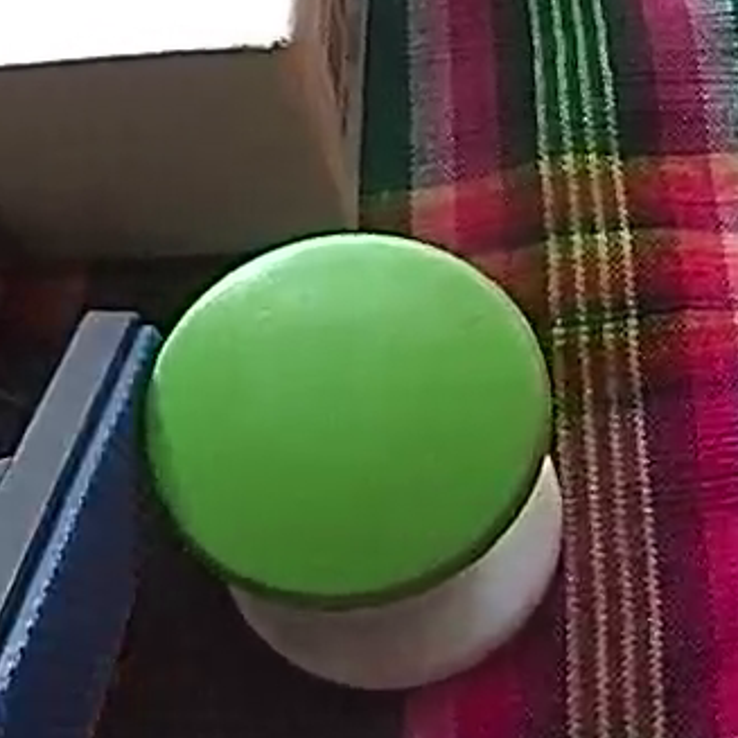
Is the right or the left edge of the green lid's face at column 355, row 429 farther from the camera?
left
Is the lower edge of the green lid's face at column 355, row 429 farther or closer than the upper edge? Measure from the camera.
closer
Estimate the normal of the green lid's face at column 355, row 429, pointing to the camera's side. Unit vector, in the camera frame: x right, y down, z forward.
(-0.13, -0.30, -0.94)
